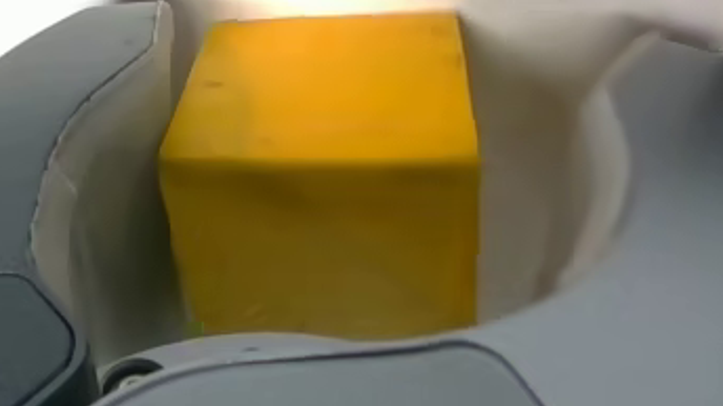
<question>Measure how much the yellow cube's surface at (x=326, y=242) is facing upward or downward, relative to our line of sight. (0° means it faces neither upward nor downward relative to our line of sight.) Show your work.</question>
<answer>Normal (right, down, forward): [0.03, 0.56, -0.82]
Result: down by 37°</answer>
